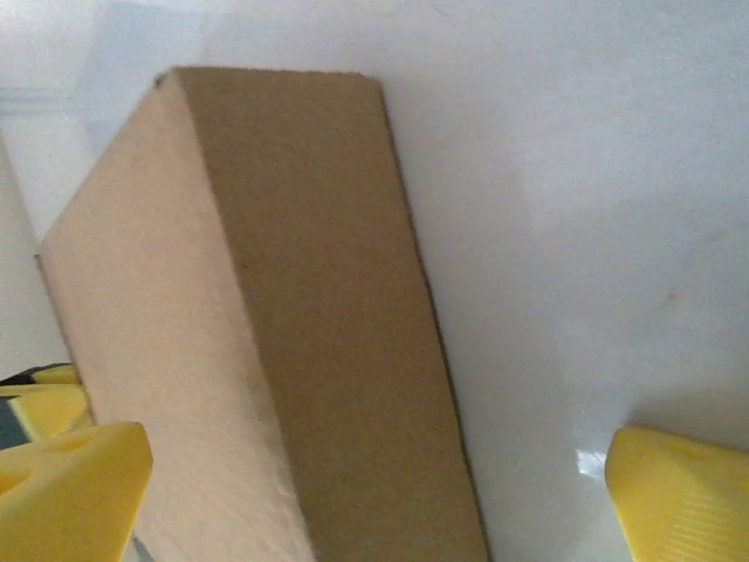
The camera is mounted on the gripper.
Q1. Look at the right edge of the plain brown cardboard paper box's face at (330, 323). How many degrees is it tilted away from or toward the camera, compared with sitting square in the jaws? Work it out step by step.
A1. Normal (right, down, forward): (0.62, -0.05, -0.78)
Line between the fingertips: (1.00, 0.01, 0.00)
Result: 39 deg away

